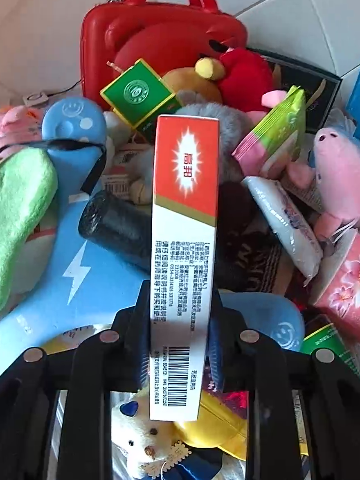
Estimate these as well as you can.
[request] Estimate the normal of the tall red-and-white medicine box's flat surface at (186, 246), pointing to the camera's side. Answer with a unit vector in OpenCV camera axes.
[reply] (-0.01, 0.14, -0.99)
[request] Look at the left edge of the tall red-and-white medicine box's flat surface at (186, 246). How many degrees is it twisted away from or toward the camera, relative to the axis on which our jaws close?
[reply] 2 degrees away
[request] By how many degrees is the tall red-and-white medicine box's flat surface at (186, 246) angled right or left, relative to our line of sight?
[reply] 1 degree right
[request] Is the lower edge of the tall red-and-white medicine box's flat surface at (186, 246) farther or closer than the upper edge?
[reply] farther
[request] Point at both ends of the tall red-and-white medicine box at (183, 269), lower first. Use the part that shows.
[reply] (174, 422) and (189, 114)
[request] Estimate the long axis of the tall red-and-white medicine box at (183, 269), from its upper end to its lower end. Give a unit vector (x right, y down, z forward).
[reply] (-0.04, 0.99, 0.16)
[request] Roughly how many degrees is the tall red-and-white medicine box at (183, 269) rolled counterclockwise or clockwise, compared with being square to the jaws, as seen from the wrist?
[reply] 2 degrees clockwise
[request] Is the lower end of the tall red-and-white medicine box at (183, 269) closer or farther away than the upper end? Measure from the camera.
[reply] farther away
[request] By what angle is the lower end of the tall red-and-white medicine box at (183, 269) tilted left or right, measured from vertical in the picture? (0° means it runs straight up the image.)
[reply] 3 degrees left
